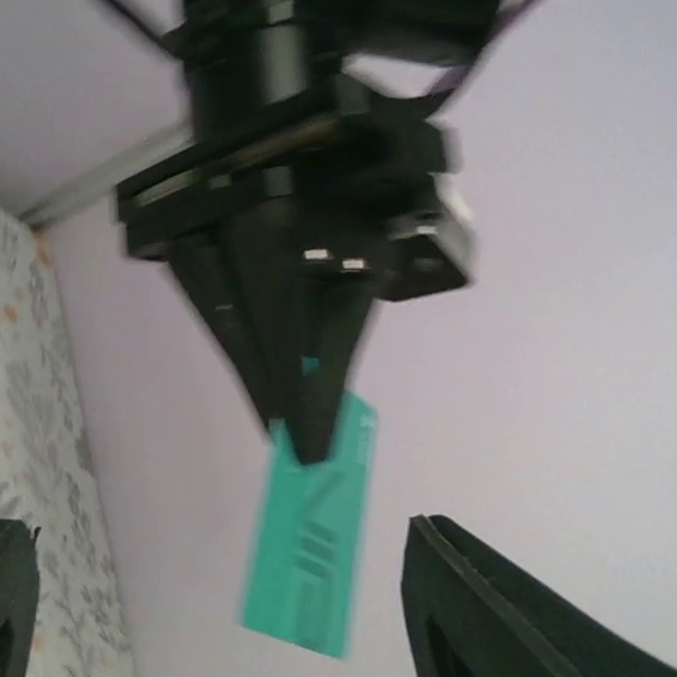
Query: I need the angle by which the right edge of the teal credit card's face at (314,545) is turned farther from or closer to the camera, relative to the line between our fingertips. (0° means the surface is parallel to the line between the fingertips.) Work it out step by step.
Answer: Normal (right, down, forward): (0.77, -0.19, -0.61)
Line between the fingertips: (0.99, -0.01, 0.16)
Result: Farther from the camera by 42°.
